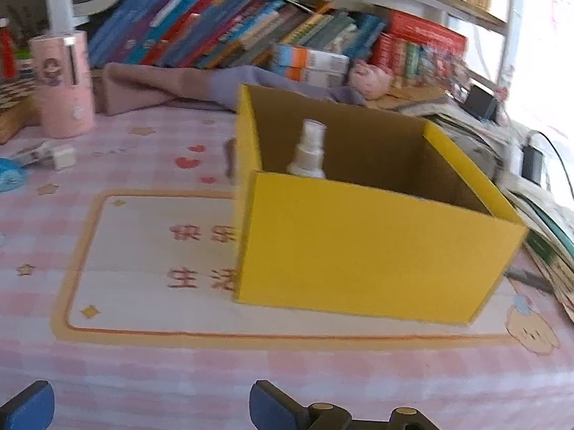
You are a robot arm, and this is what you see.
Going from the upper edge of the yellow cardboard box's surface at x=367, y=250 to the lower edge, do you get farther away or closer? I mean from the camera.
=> farther away
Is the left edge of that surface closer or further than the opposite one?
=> closer
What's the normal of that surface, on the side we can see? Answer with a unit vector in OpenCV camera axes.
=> x=0.10, y=0.57, z=-0.81
